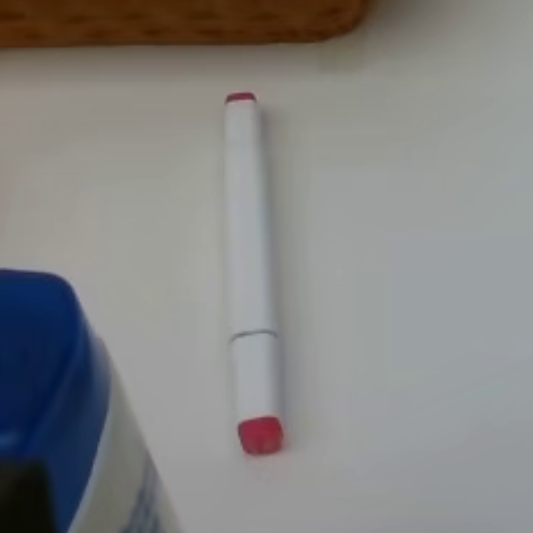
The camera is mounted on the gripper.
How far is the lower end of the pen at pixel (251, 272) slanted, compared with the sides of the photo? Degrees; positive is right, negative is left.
3
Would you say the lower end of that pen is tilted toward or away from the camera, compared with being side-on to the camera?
Toward.
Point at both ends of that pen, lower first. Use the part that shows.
(261, 454) and (240, 93)
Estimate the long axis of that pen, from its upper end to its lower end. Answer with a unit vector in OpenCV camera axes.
x=0.06, y=0.75, z=-0.66
